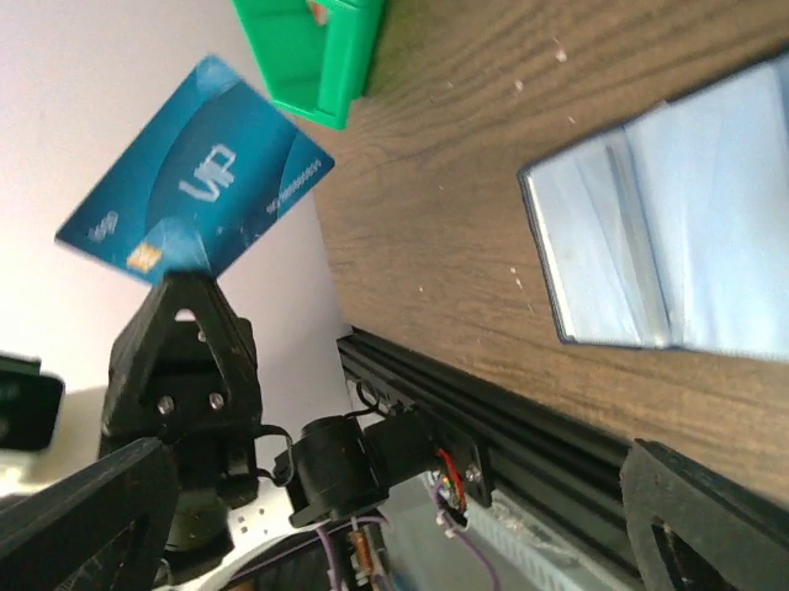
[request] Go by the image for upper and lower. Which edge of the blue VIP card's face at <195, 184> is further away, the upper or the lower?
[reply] the lower edge
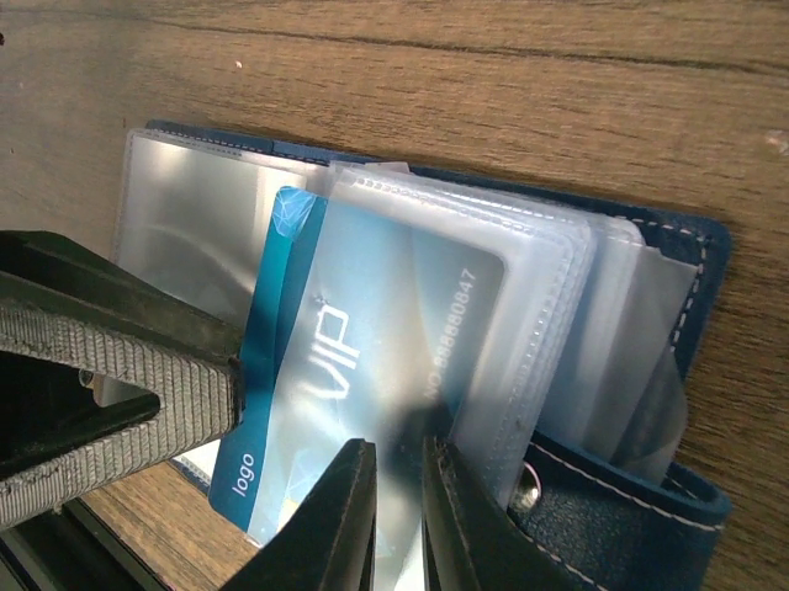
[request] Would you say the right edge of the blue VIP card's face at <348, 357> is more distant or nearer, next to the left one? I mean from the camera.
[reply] nearer
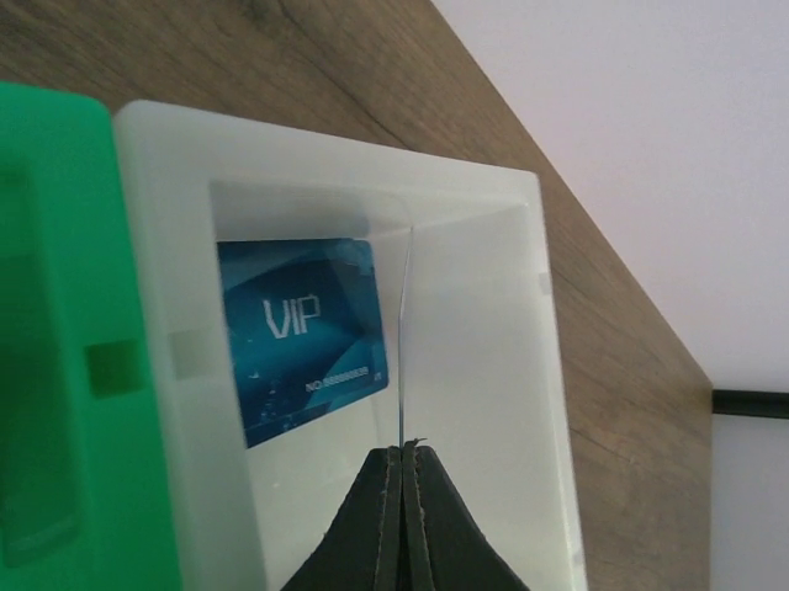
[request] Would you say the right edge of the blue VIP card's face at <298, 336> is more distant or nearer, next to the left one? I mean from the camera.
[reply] more distant
